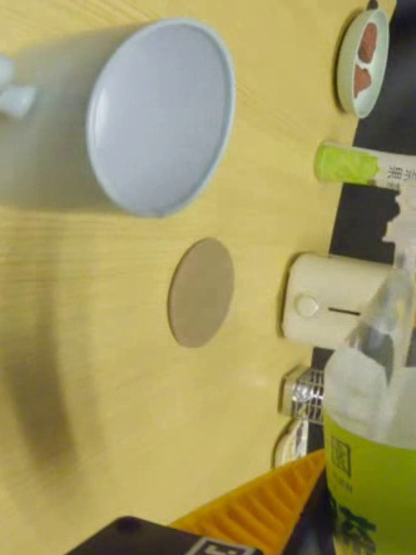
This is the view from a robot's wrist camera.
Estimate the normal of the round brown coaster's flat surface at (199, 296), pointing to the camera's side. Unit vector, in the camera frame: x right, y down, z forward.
[0.86, 0.16, -0.48]
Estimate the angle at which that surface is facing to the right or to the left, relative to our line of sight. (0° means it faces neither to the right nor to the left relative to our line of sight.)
right by 60°
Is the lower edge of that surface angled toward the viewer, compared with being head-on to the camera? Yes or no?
no
